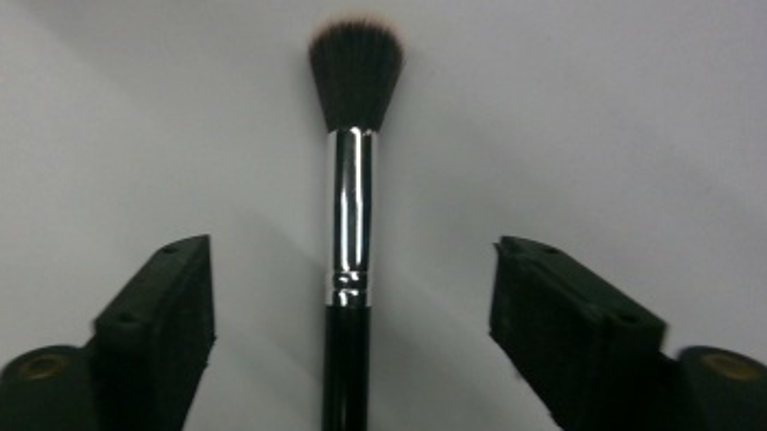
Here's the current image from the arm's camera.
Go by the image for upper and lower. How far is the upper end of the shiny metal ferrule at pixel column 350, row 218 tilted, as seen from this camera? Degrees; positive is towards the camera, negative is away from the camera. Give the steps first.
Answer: Ends: upper column 353, row 127; lower column 347, row 306
Axis, lower to upper (right, down, forward): x=0.02, y=-0.99, z=0.13
Result: -7
